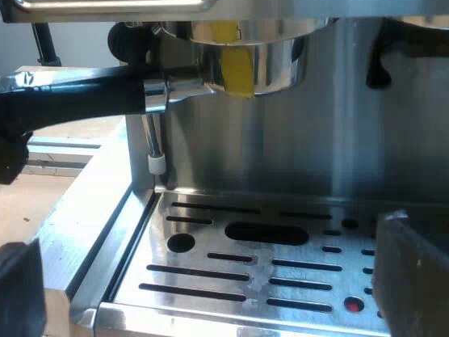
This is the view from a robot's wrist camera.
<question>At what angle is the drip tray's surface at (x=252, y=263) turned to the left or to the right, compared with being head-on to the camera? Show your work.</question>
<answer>Normal (right, down, forward): x=-0.06, y=-0.82, z=-0.57
Result: To the left by 2°.</answer>
